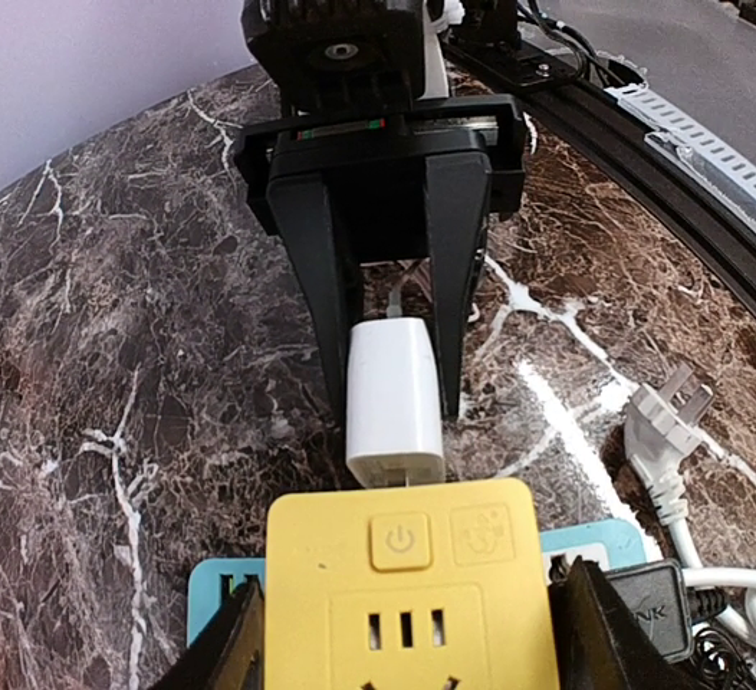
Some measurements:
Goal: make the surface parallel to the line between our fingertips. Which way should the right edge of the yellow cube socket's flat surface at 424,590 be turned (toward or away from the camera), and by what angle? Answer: Turn it away from the camera by 4°.
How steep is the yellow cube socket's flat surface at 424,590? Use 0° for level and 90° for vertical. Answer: 3°.
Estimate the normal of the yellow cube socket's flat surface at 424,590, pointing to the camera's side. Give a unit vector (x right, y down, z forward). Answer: [-0.09, -0.58, -0.81]
